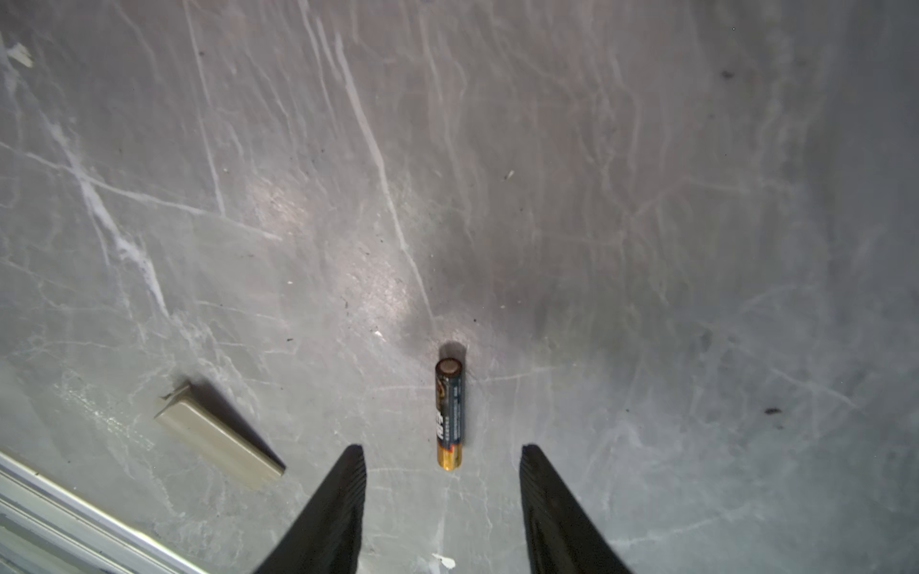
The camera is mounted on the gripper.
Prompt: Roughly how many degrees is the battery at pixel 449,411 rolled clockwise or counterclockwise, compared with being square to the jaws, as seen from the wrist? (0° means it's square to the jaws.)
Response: 1° counterclockwise.

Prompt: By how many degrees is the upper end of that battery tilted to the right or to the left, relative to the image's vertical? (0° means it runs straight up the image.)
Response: 0°.

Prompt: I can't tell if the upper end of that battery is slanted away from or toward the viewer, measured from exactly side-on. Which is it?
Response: Toward the viewer.

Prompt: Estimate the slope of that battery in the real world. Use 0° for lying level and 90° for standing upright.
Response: 1°.

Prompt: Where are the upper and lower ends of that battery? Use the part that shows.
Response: 449,358 and 449,470

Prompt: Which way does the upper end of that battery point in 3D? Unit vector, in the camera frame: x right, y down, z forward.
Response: [0.01, -0.92, -0.39]

